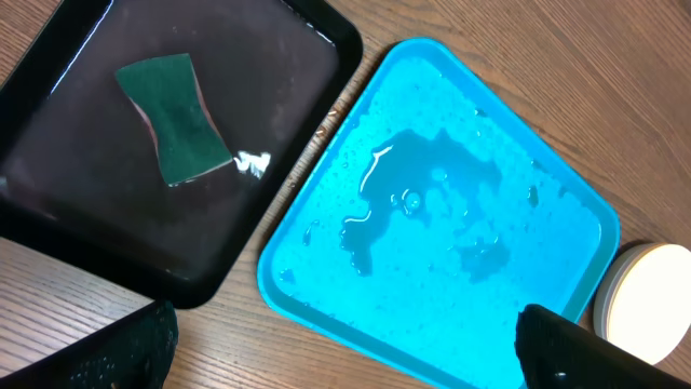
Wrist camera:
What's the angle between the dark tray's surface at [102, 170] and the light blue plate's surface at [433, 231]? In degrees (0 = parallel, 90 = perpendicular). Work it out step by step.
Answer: Normal (right, down, forward): (0.33, 0.14, -0.93)
Other normal: (0.32, 0.13, -0.94)
Result: 1 deg.
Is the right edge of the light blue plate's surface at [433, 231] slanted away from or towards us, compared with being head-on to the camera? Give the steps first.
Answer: Normal (right, down, forward): (0.32, 0.13, -0.94)
Result: Away.
